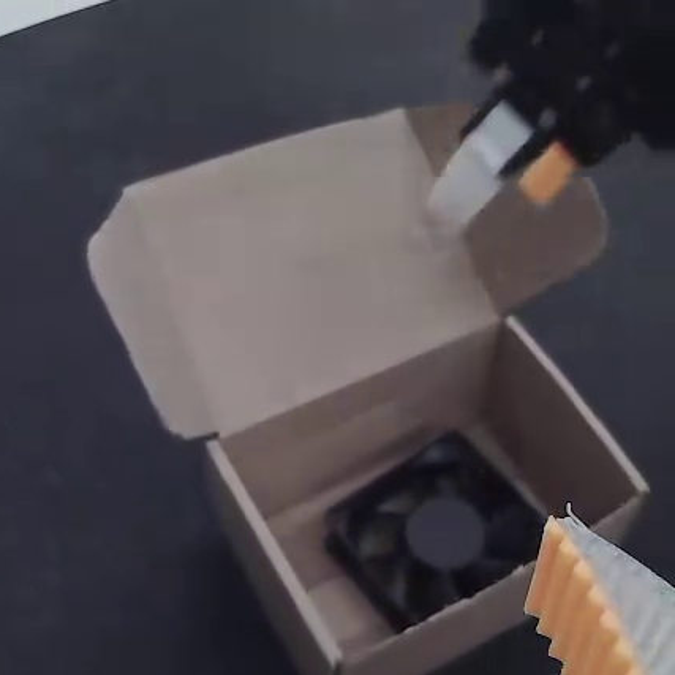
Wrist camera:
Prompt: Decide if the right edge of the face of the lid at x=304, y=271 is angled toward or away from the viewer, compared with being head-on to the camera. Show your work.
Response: Normal (right, down, forward): x=0.32, y=-0.13, z=-0.94
Result: Away

